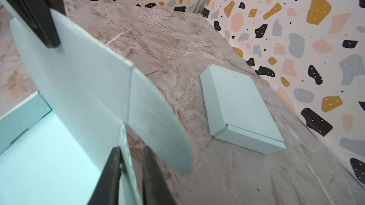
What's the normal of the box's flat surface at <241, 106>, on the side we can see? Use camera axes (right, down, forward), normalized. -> x=0.40, y=-0.57, z=-0.72
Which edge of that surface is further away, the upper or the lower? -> upper
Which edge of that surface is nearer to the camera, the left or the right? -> left
